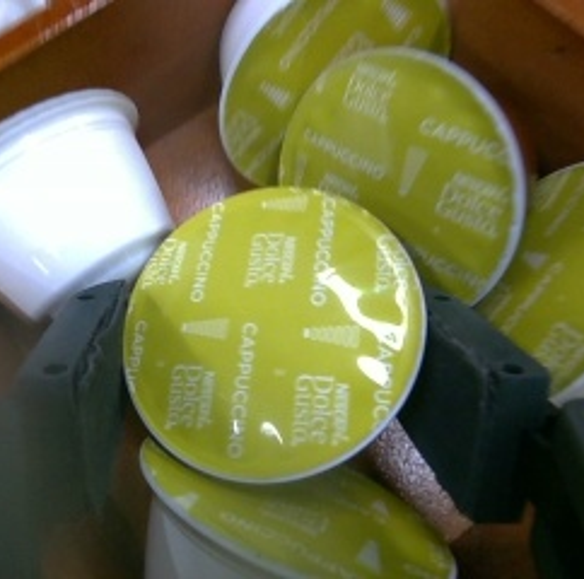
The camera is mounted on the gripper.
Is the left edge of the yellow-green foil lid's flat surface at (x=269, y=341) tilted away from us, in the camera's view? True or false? true
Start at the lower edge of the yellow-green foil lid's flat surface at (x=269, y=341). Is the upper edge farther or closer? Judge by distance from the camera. farther
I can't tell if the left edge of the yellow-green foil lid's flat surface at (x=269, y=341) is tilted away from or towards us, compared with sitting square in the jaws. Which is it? away from us
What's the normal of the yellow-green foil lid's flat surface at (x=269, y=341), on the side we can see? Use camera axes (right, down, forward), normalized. [-0.13, -0.41, -0.90]
